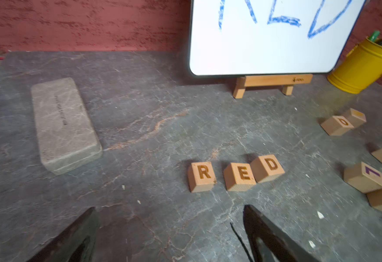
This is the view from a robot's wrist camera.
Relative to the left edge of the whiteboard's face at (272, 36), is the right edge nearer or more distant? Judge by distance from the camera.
more distant
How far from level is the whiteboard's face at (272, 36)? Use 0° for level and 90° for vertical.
65°
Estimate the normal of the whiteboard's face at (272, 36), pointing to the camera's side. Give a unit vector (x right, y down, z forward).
(0.38, 0.45, -0.81)
